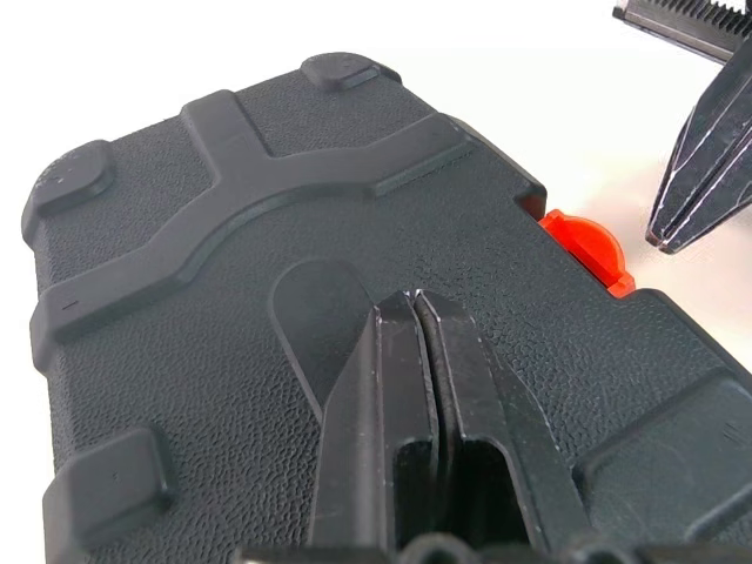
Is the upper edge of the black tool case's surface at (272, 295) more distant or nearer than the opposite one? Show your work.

Normal (right, down, forward): x=-0.10, y=-0.57, z=-0.81
Result: More distant

